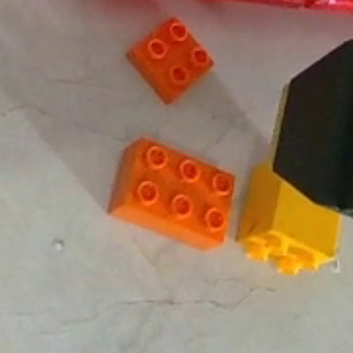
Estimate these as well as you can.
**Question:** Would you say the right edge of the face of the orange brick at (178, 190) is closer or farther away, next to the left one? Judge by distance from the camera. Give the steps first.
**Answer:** Normal (right, down, forward): (0.41, -0.27, -0.87)
Result: Farther away

